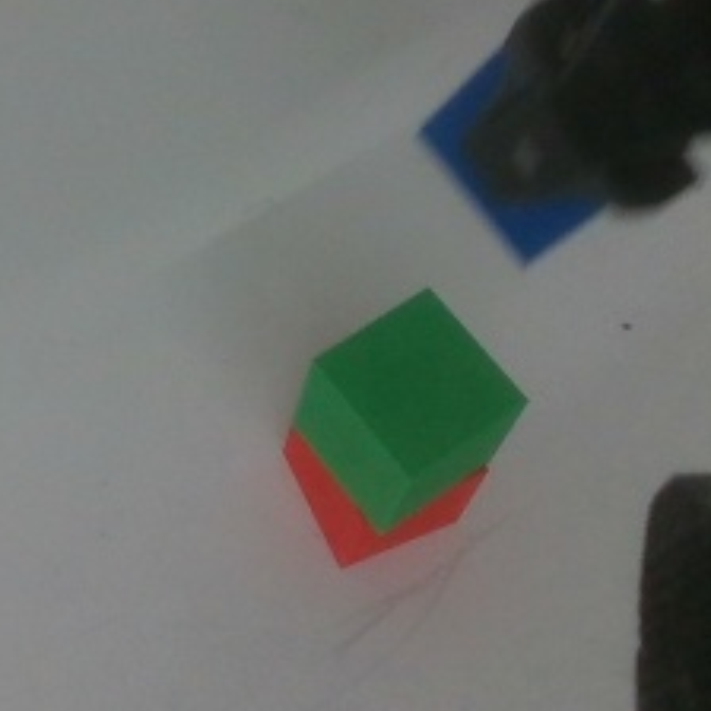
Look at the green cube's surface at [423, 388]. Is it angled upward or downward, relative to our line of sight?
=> Up
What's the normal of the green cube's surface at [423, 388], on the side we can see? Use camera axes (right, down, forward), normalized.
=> (0.05, -0.37, -0.93)
